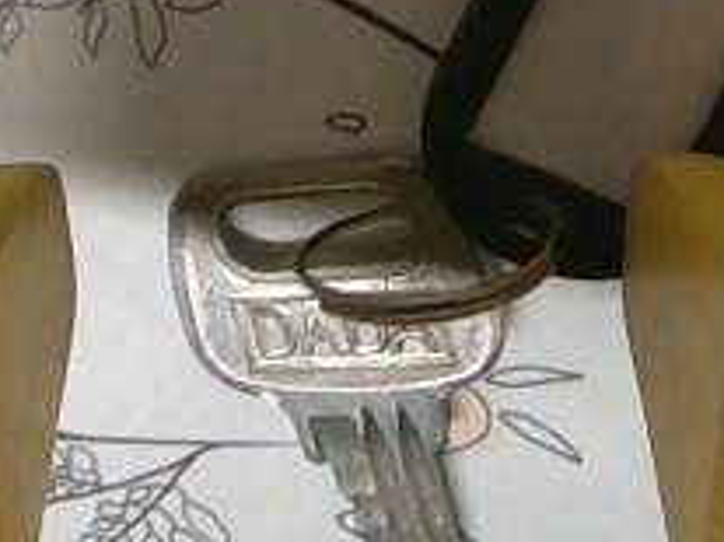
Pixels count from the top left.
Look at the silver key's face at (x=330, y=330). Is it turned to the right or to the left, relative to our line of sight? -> Left
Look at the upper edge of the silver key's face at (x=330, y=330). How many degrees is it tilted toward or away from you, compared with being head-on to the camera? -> Toward by 40°
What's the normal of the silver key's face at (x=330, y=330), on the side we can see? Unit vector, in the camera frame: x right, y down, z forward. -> (-0.17, 0.60, -0.78)
